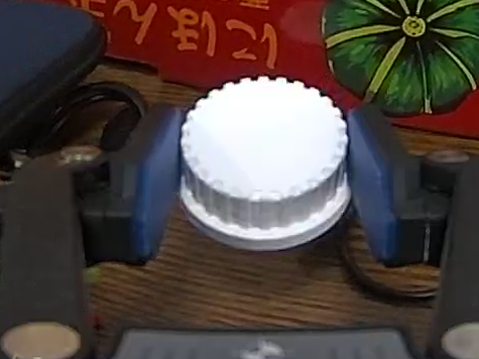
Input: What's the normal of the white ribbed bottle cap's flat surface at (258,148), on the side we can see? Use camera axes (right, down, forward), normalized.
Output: x=0.00, y=-0.59, z=-0.81
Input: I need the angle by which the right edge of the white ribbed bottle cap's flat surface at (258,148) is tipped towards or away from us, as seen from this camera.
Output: 1° away
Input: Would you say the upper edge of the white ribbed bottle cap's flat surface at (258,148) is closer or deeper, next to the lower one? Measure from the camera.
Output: deeper
